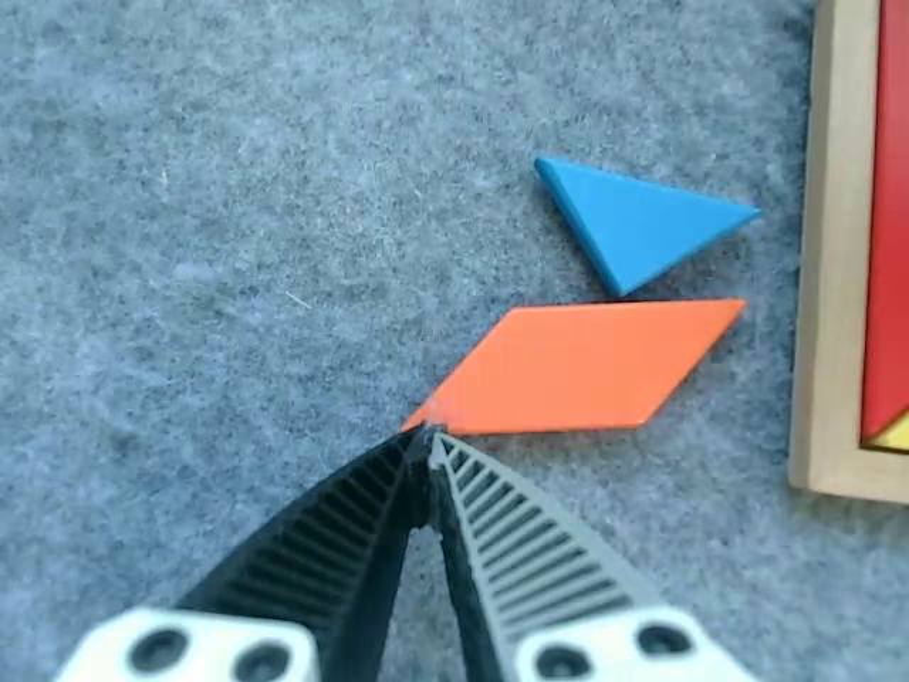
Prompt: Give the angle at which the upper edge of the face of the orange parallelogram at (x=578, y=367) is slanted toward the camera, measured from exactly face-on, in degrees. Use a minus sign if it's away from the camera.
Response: -4

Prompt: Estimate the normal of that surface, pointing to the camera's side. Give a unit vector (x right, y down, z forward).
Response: [-0.01, -0.10, -0.99]

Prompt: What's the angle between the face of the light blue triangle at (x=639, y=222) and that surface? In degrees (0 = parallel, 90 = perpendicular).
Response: 3°

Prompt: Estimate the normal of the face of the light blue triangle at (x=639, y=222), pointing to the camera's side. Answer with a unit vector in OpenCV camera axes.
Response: [-0.02, -0.05, -1.00]

